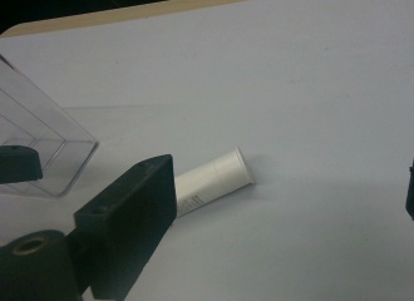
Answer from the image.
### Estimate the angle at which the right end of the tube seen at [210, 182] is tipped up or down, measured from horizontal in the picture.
26 degrees up

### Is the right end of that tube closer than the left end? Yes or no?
Yes

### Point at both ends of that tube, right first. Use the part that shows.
[247, 164] and [170, 201]

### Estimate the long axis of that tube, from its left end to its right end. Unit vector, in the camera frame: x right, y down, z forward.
[0.88, -0.43, -0.21]

